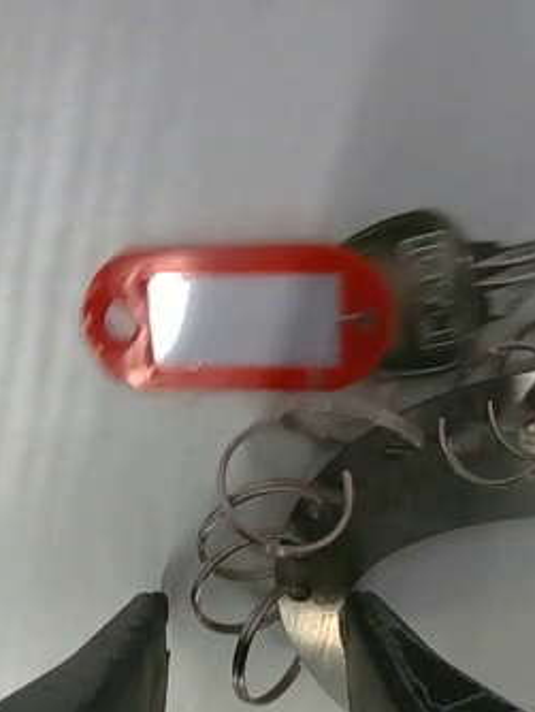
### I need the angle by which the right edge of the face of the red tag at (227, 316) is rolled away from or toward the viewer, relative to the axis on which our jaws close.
toward by 6 degrees

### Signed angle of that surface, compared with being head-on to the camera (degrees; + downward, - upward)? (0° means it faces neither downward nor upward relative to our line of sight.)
12

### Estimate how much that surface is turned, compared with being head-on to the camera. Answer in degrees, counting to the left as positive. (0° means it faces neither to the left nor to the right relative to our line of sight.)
8

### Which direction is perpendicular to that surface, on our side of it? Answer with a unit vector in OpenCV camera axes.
x=-0.09, y=0.25, z=-0.96

